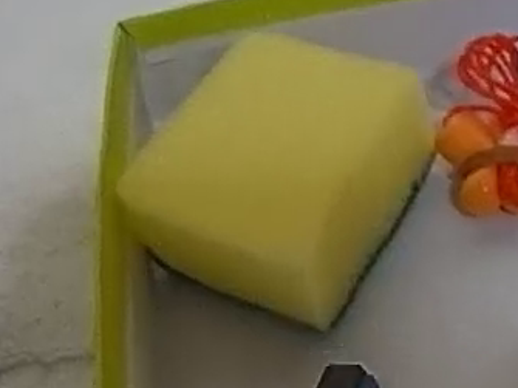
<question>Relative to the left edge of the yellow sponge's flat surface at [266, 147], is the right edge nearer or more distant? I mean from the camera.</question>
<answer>nearer</answer>
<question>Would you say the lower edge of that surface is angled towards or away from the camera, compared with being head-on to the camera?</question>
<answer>towards</answer>
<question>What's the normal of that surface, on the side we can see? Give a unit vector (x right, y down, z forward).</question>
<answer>(-0.14, -0.64, -0.76)</answer>
